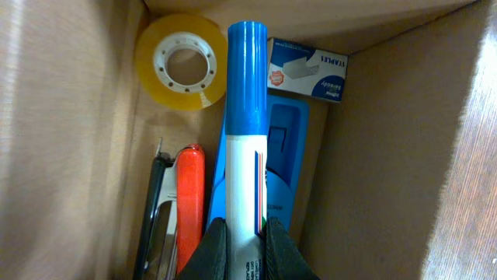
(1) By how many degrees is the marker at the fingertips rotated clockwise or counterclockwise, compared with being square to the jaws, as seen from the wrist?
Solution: 1 degree counterclockwise
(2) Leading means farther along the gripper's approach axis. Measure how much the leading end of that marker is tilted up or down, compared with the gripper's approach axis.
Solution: 63 degrees up
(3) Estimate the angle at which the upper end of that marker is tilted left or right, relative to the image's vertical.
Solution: 0 degrees
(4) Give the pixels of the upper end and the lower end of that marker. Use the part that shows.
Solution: (245, 22) and (247, 279)
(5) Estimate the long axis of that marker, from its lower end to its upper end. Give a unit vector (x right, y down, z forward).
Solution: x=-0.01, y=-1.00, z=0.02
